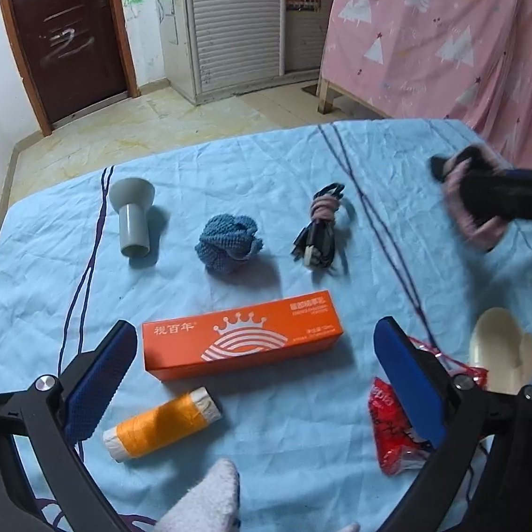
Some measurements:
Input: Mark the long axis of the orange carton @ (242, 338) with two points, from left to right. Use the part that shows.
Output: (142, 352) and (340, 316)
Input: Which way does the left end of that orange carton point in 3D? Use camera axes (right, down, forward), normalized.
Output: (-0.97, 0.17, -0.17)
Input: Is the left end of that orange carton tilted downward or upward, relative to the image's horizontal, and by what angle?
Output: down by 10°
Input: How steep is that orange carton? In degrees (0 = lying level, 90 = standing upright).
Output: 1°
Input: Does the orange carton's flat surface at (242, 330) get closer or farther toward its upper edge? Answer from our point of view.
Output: farther
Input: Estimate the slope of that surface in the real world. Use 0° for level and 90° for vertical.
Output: 1°
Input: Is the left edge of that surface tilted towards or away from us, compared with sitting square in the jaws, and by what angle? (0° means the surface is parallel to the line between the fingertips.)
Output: 0°
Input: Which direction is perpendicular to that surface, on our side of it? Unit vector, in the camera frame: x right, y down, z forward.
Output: (0.05, -0.54, -0.84)
